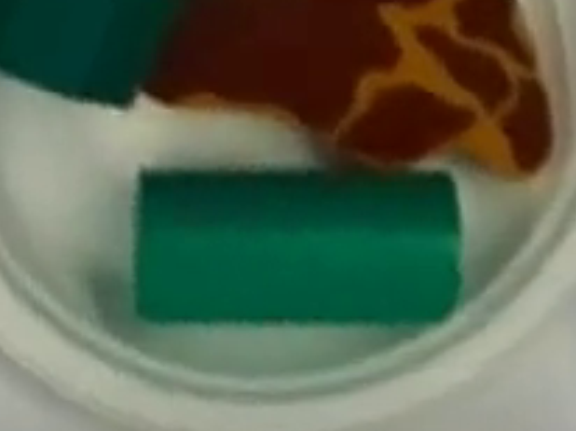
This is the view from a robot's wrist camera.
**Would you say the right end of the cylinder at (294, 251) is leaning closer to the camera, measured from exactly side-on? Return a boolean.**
False

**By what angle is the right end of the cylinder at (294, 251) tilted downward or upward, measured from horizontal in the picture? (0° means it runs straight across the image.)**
0 degrees.

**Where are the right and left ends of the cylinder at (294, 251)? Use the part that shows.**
(463, 251) and (129, 251)

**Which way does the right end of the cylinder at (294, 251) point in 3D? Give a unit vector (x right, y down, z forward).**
[0.98, 0.01, 0.17]

